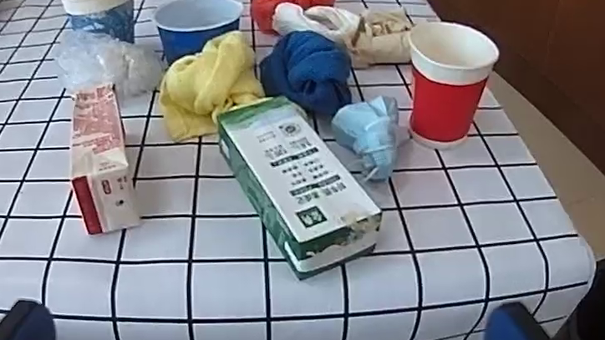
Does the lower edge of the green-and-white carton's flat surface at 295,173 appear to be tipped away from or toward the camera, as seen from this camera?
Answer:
Toward the camera
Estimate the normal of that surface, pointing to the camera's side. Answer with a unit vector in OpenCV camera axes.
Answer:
[0.01, -0.72, -0.69]
